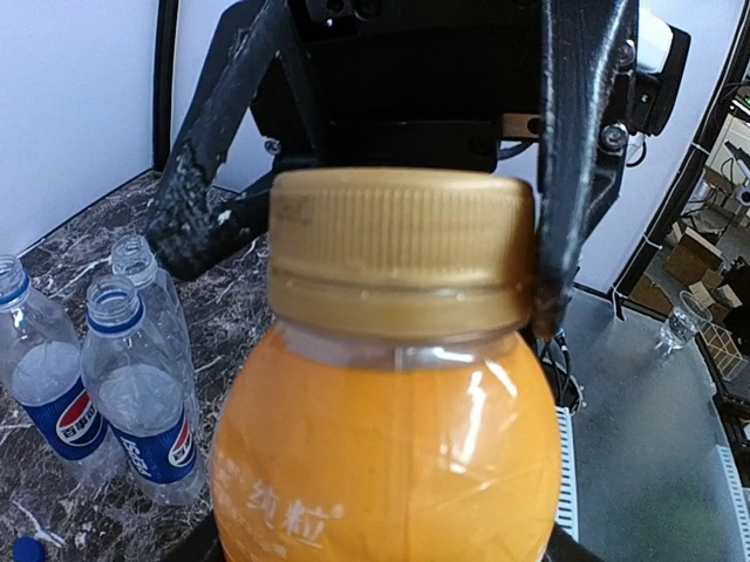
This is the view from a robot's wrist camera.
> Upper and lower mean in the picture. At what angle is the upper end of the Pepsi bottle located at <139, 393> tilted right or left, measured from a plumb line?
0°
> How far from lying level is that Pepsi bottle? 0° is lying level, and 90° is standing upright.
82°
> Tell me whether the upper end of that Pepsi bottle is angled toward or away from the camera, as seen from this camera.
toward
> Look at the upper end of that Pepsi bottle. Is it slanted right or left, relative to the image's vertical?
left
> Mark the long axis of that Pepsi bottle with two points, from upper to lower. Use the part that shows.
<103, 277> and <188, 503>
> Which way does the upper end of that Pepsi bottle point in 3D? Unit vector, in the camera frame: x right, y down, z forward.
[0.13, -0.84, -0.52]
